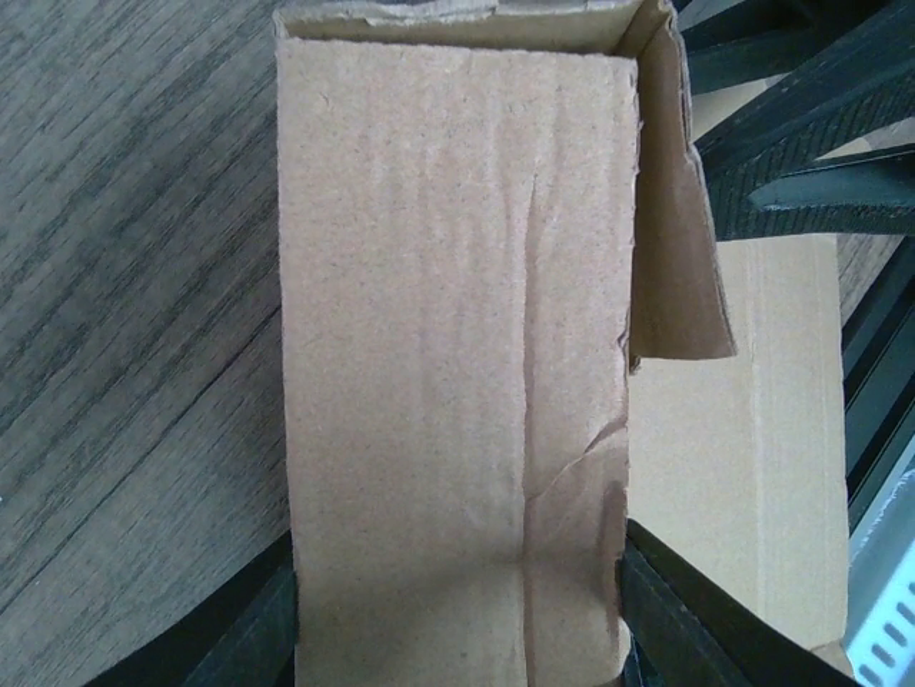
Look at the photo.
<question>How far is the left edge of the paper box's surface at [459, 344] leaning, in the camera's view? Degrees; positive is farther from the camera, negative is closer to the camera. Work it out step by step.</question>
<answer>Normal (right, down, forward): [0.13, 0.03, -0.99]
Result: -8</answer>
